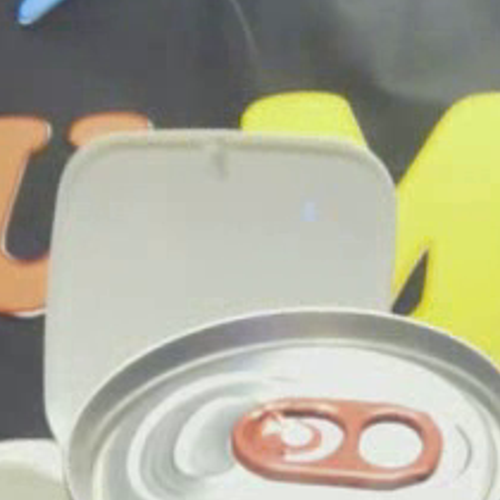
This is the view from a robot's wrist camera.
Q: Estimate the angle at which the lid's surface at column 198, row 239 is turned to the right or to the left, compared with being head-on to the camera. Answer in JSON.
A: {"direction": "left", "degrees": 29}
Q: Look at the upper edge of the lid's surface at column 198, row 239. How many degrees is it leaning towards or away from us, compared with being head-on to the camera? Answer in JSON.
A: {"direction": "away", "degrees": 2}
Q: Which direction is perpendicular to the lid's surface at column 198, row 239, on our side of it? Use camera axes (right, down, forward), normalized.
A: (-0.42, -0.02, -0.91)
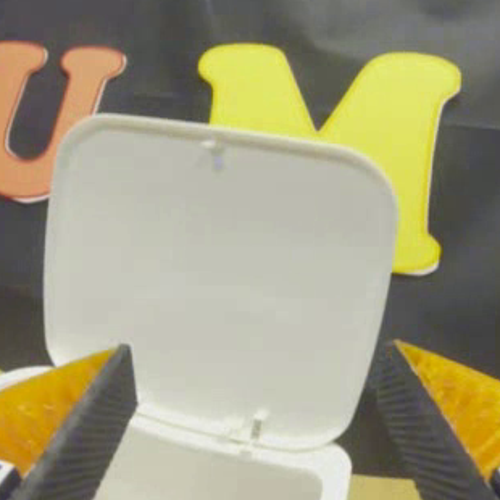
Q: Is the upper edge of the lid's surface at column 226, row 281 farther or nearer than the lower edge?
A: nearer
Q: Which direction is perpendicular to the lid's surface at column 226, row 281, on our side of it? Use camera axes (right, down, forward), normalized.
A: (-0.29, 0.23, -0.93)
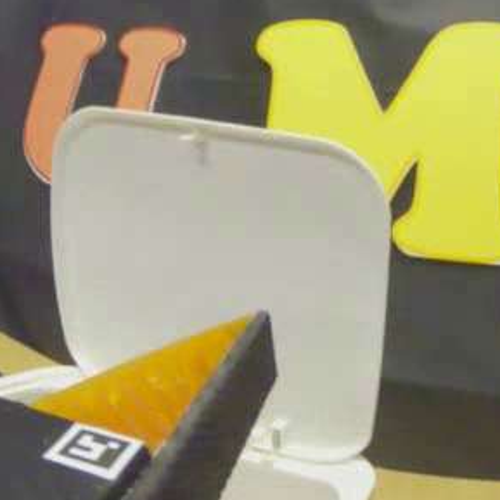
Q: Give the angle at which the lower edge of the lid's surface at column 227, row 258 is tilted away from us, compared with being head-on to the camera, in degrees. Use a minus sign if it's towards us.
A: 17
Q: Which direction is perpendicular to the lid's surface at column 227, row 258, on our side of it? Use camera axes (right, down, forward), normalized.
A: (-0.45, 0.24, -0.86)
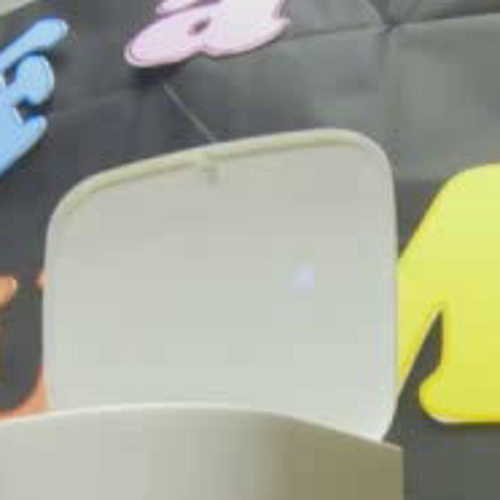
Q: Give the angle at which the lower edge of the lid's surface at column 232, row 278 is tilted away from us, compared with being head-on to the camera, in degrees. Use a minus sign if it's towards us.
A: -14
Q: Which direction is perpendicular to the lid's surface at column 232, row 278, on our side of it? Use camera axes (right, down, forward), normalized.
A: (-0.43, -0.26, -0.86)
